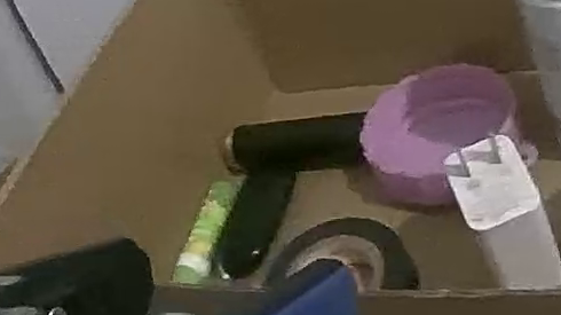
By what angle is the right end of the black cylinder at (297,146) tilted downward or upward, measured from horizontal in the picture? up by 7°
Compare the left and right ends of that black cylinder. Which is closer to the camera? right
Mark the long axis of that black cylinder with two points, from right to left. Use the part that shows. (369,137) and (225,154)
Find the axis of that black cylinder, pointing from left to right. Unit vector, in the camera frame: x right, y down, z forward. [0.90, -0.11, -0.42]
